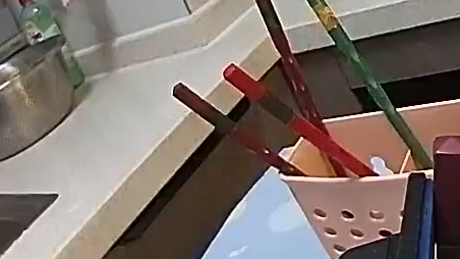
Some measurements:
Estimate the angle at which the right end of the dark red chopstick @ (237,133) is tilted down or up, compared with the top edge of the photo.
Down by 36°.
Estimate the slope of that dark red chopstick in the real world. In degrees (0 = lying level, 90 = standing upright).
64°.
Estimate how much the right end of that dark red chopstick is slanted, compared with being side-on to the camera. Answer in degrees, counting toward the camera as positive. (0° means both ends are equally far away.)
-17
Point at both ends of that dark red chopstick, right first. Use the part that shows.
(302,178) and (173,86)
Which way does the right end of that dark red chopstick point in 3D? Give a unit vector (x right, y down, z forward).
[0.79, 0.55, 0.27]
